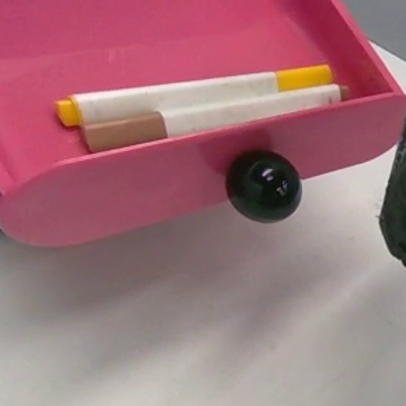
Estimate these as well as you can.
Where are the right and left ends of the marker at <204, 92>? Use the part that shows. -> <332, 74> and <57, 112>
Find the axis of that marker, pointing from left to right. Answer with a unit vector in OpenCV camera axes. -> x=0.91, y=-0.29, z=0.28
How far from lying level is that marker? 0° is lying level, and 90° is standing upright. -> 0 degrees
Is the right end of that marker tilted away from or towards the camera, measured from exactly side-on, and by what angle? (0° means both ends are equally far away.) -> away from the camera by 20 degrees
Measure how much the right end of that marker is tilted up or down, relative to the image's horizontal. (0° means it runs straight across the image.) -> up by 8 degrees
